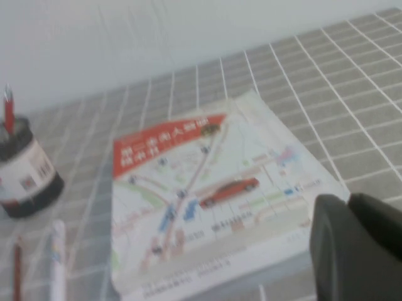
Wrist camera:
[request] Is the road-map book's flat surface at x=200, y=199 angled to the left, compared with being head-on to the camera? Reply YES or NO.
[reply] YES
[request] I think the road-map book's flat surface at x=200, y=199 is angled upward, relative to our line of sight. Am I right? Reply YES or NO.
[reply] YES
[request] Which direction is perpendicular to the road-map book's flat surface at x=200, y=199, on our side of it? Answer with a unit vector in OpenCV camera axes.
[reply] x=-0.30, y=-0.79, z=-0.53
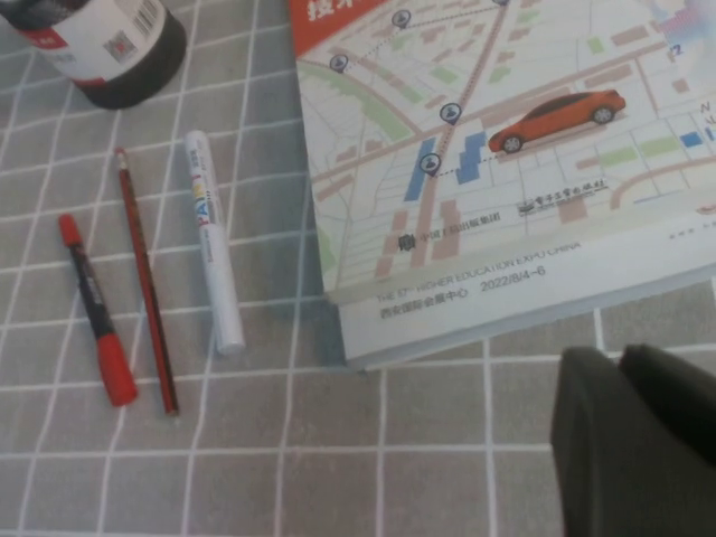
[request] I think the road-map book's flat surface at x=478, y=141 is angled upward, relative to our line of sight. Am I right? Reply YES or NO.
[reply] YES
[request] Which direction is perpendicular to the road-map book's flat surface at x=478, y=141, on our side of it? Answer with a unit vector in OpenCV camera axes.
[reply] x=-0.32, y=-0.41, z=-0.85
